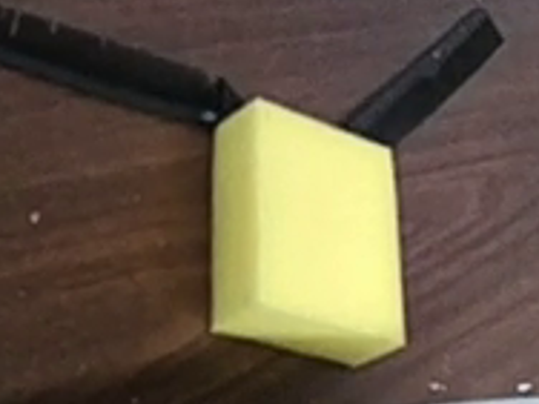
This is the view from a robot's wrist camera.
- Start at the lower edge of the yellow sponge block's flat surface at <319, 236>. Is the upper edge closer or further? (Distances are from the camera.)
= Further
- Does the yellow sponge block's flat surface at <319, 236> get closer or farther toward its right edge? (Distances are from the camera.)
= Farther
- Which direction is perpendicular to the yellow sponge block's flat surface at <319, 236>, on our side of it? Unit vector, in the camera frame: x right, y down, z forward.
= [0.58, -0.37, -0.73]
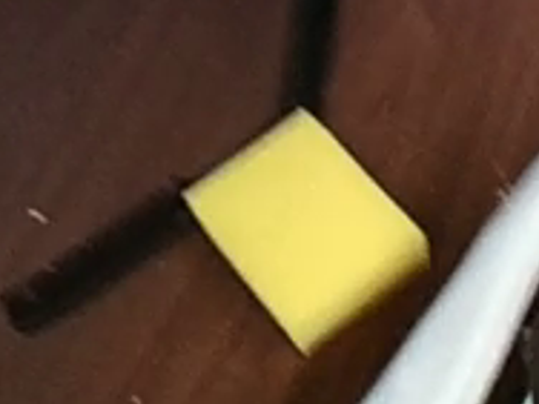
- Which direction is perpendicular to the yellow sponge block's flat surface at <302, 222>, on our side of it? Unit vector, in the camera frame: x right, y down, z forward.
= [-0.16, -0.41, -0.90]
